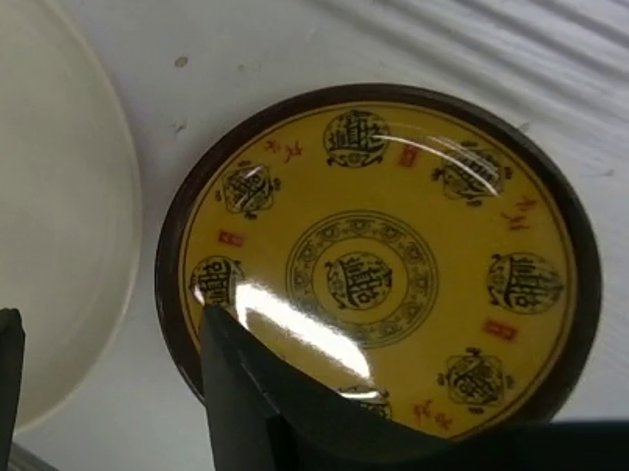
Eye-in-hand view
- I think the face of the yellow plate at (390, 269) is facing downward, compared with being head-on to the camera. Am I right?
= yes
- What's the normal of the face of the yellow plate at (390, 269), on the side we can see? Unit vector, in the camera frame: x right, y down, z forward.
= [-0.04, 0.24, -0.97]
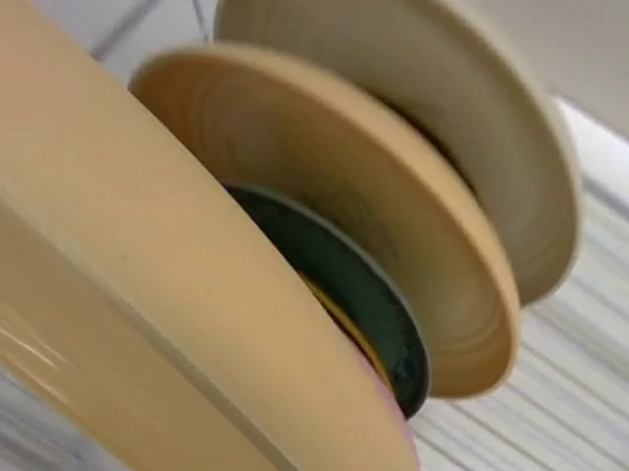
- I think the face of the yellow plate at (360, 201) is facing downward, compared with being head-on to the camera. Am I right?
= yes
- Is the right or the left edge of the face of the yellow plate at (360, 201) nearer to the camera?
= right
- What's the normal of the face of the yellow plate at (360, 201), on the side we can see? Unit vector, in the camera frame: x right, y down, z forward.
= [-0.46, 0.65, -0.60]
